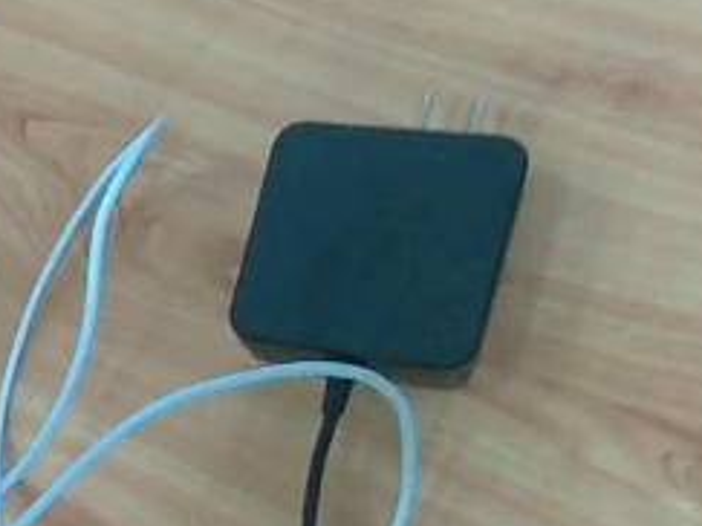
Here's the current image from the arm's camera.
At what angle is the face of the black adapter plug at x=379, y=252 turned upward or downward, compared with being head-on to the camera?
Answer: 16° up.
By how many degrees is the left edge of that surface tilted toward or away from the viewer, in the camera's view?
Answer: 3° away.
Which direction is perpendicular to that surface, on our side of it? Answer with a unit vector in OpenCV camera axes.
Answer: x=-0.07, y=-0.27, z=-0.96
